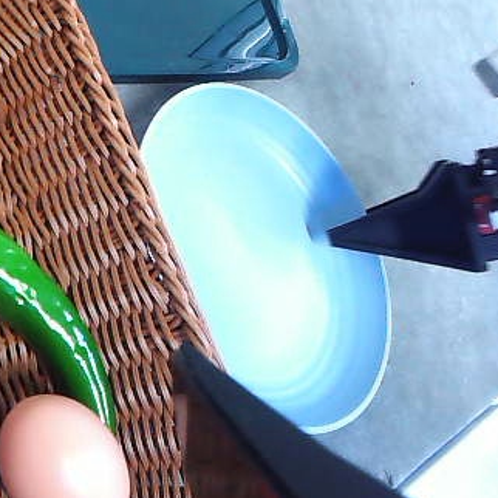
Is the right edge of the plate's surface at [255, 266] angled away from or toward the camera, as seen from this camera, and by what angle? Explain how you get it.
Normal (right, down, forward): x=0.71, y=-0.28, z=-0.65
Result: Away from the camera by 48°.
